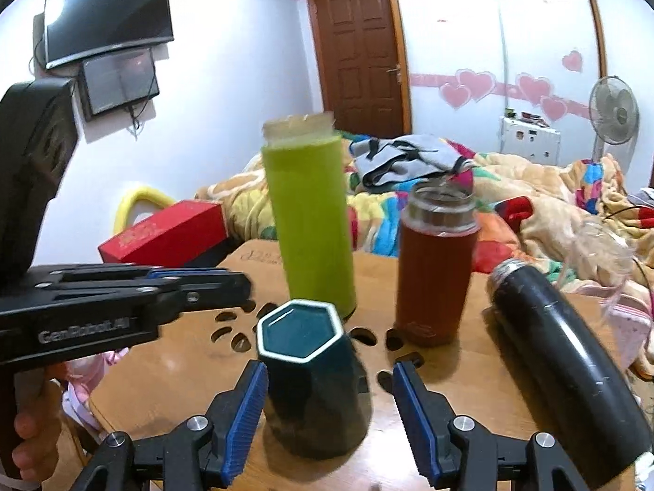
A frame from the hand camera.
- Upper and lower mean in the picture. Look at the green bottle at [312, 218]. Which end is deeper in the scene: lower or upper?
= lower
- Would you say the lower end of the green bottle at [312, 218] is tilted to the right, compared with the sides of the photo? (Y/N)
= Y
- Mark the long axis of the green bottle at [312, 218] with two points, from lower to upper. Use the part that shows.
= [328, 323] and [295, 115]
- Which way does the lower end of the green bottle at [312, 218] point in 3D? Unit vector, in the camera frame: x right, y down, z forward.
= x=0.12, y=0.88, z=0.46
